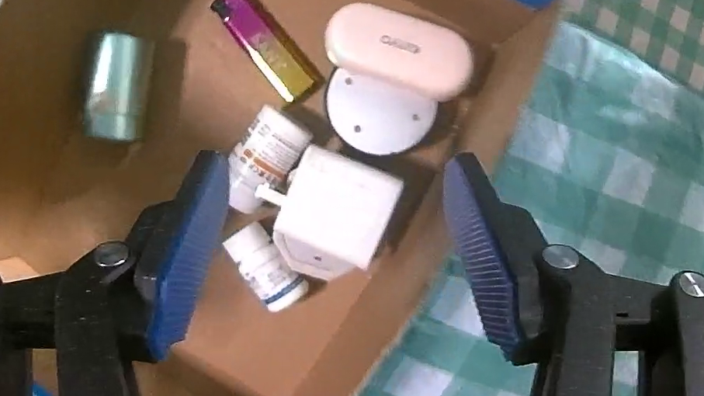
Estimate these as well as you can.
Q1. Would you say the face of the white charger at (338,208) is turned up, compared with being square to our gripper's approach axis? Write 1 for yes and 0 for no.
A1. 1

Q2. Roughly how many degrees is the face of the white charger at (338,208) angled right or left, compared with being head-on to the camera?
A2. 7 degrees left

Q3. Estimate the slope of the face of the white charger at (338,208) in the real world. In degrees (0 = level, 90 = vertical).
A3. 2 degrees

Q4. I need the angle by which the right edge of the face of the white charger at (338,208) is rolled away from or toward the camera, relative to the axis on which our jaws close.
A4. 8 degrees toward the camera

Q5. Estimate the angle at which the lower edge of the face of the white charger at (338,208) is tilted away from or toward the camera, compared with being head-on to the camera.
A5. 8 degrees away from the camera

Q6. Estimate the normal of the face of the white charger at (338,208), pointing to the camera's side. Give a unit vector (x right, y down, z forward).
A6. (-0.09, 0.11, -0.99)

